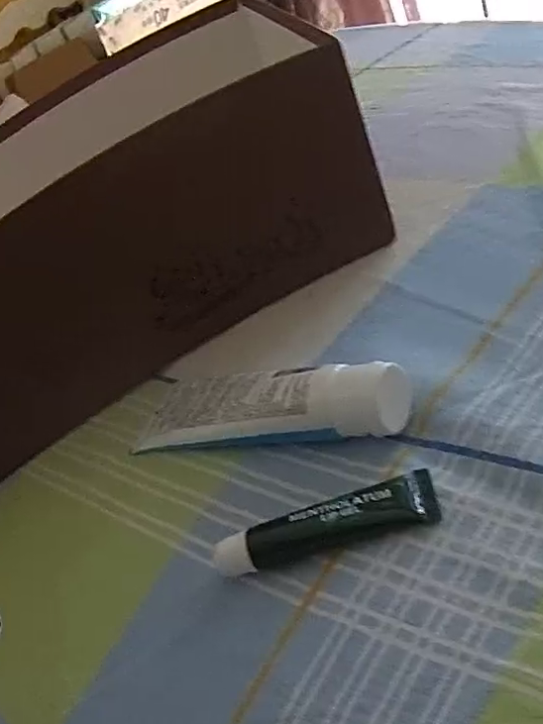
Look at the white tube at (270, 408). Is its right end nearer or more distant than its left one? nearer
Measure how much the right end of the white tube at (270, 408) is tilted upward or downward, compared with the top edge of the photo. up by 5 degrees
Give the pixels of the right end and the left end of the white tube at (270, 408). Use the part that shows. (411, 397) and (131, 424)
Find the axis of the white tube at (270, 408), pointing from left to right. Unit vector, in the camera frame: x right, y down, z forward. [0.75, -0.09, -0.65]
